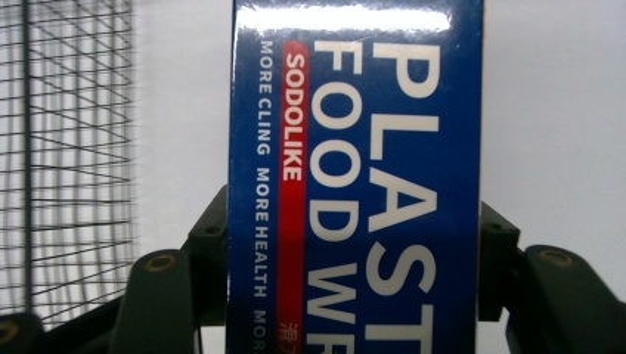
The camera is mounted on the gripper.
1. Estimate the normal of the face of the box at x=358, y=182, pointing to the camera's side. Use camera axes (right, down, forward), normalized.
(-0.02, 0.00, -1.00)
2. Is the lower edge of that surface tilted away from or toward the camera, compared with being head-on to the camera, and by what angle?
away by 1 deg
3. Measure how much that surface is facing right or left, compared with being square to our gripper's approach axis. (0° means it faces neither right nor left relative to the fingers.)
left by 2 deg
